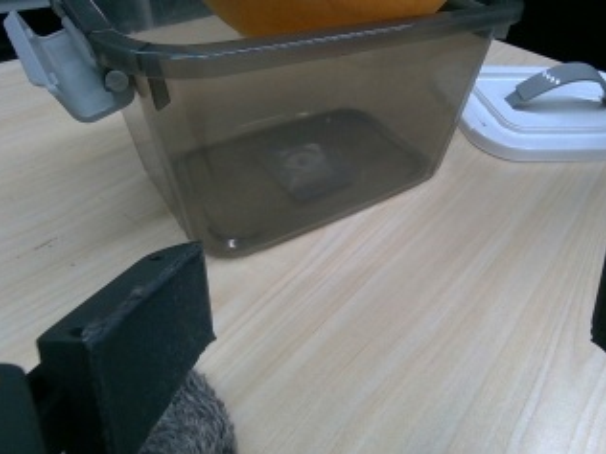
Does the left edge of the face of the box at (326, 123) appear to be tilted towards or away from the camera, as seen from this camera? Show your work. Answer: Normal (right, down, forward): [0.49, 0.65, -0.58]
Result: Towards
